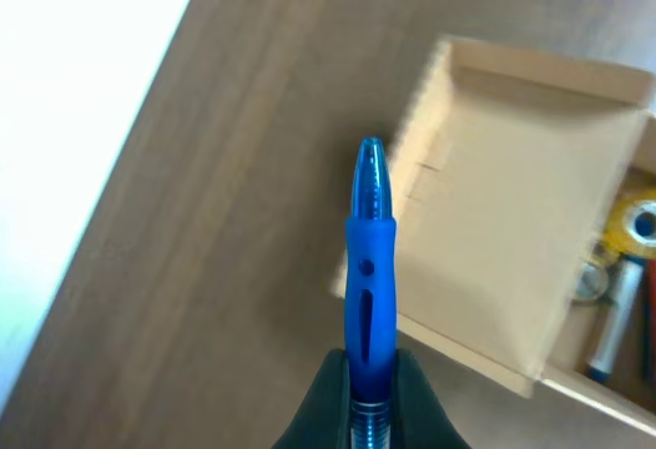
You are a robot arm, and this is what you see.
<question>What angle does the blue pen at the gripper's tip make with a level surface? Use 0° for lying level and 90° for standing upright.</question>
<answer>2°.</answer>
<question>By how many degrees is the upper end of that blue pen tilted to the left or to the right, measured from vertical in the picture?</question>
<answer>0°.</answer>
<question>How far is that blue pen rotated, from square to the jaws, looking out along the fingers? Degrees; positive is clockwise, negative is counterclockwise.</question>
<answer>0</answer>
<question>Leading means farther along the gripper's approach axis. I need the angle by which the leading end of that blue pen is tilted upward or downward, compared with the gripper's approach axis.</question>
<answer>Up by 62°.</answer>
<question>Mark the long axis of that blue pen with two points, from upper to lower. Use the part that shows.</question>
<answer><373, 137> and <370, 448></answer>
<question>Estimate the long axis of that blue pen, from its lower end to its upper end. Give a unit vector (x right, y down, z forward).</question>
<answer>(0.01, -1.00, 0.04)</answer>
